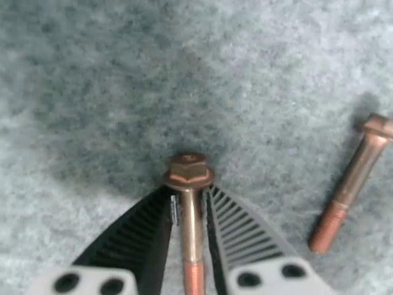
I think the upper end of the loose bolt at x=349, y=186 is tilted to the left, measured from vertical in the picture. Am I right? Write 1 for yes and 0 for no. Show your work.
Ends: upper x=386, y=116; lower x=314, y=252
Result: 0
